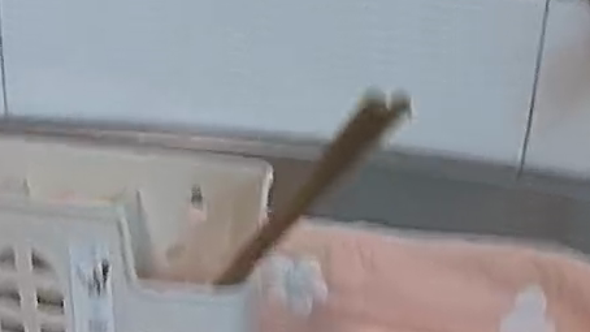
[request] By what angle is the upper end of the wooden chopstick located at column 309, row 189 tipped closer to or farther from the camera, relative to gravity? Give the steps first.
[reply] Ends: upper column 400, row 93; lower column 219, row 287
Axis, lower to upper (right, down, forward): (0.49, -0.57, -0.66)
Up: (0.07, -0.93, -0.37)
Result: Closer to the camera by 26°.
